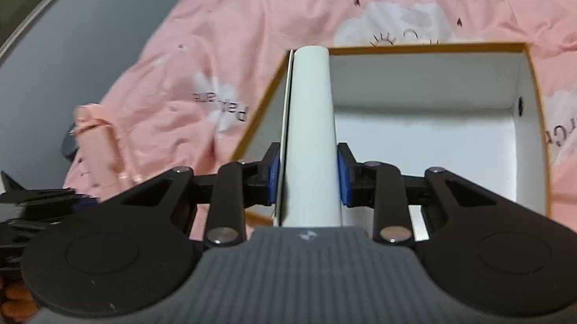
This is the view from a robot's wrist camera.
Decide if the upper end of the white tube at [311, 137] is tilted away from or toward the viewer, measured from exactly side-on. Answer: away from the viewer
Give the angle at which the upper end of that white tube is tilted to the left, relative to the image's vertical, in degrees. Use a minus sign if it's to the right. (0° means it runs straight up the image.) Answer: 0
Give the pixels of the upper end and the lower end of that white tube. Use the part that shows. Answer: [311, 46] and [311, 227]
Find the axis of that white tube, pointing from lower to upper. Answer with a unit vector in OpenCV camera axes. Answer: [0.05, -0.85, 0.53]
